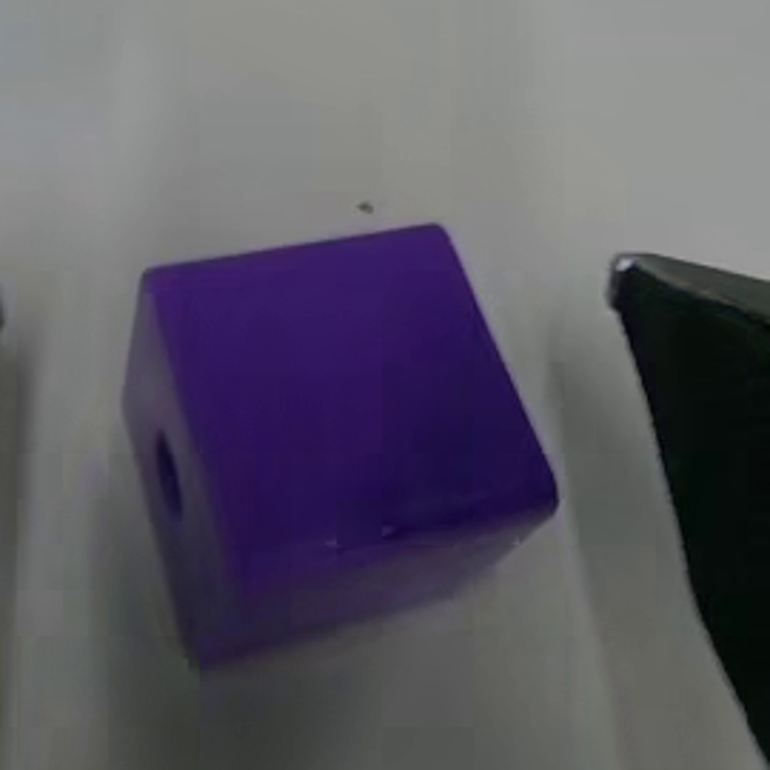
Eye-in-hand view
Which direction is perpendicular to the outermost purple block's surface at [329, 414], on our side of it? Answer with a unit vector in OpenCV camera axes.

(0.21, -0.45, -0.86)

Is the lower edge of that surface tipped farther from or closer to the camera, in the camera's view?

closer to the camera

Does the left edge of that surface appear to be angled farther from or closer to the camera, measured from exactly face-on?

closer to the camera

